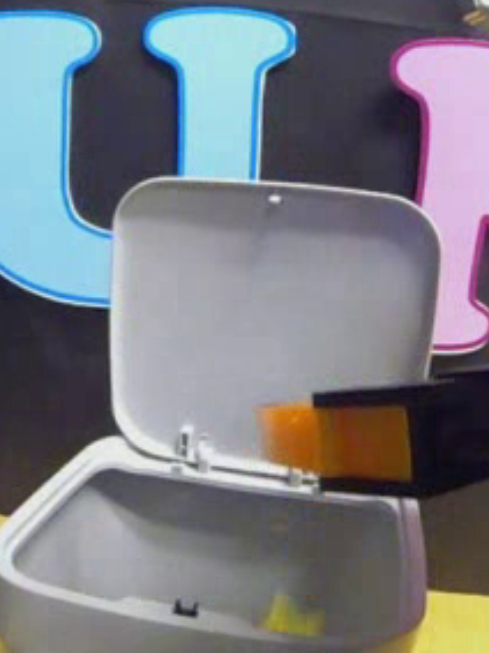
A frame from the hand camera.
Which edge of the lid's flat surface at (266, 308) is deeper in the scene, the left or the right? left
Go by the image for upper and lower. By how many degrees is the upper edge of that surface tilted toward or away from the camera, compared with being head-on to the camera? 19 deg toward
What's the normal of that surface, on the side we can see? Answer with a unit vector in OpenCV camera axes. x=-0.19, y=0.35, z=-0.92
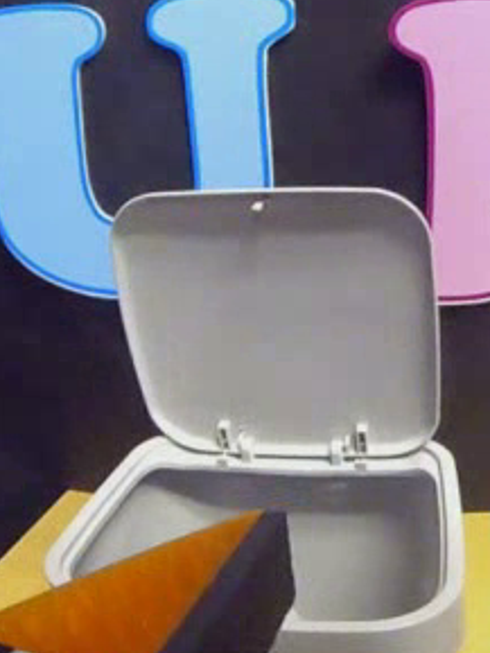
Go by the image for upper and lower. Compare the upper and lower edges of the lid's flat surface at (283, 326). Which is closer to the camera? upper
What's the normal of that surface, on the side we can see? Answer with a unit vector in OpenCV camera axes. x=-0.23, y=0.46, z=-0.86
